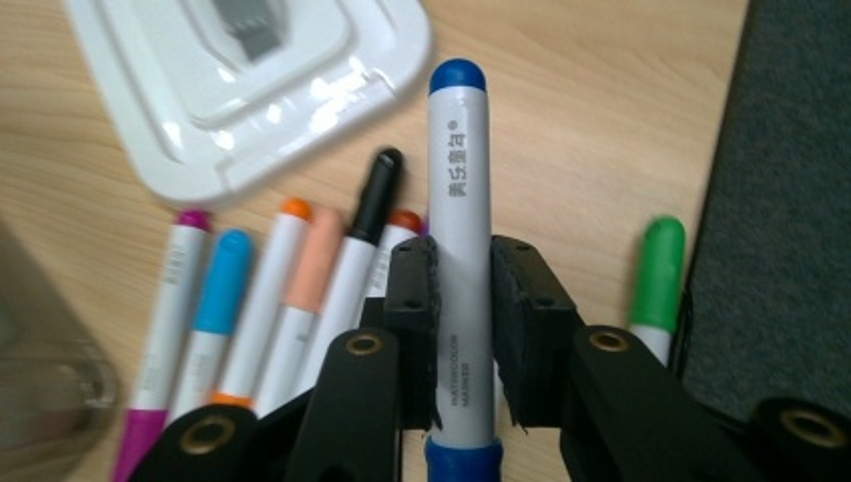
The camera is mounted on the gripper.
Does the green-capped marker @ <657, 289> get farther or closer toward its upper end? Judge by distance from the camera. farther
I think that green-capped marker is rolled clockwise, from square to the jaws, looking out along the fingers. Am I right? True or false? true
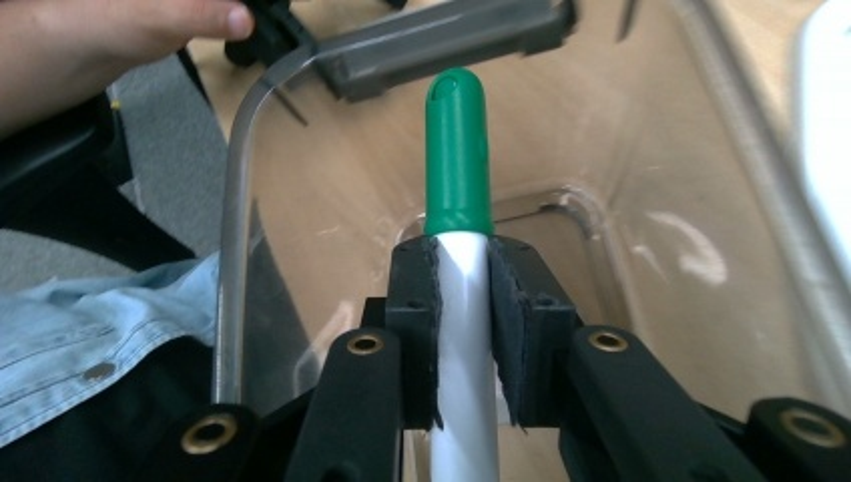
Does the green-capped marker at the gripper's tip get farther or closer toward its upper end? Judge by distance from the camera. farther
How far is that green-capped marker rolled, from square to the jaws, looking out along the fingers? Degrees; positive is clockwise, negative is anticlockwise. 2
